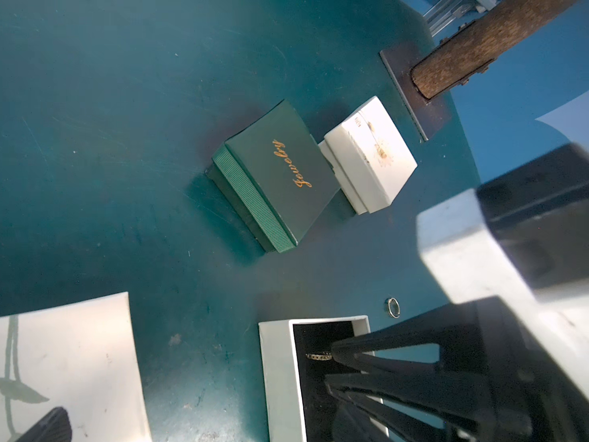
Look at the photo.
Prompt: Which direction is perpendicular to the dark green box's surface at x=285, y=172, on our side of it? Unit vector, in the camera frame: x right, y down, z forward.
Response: x=0.71, y=-0.28, z=-0.65

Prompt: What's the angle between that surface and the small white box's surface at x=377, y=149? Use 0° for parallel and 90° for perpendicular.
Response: 2 degrees.

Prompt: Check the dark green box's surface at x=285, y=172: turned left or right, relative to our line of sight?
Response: Right.

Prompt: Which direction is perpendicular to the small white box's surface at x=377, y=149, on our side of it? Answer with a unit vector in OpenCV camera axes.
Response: x=0.69, y=-0.27, z=-0.67

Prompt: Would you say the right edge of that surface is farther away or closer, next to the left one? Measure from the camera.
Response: Farther away.

